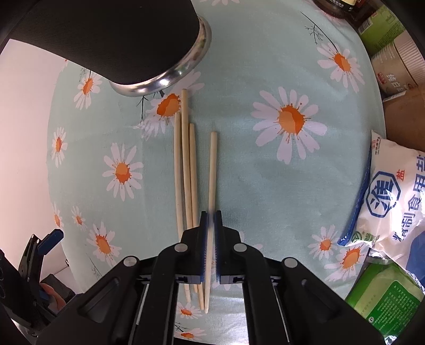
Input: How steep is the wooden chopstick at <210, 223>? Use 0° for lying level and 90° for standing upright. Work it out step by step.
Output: Ends: lower <206, 313>; upper <214, 131>
Axis, upper to lower (right, down, forward): (-0.04, 1.00, 0.09)
Up: (-0.16, 0.09, -0.98)
Result: 0°.
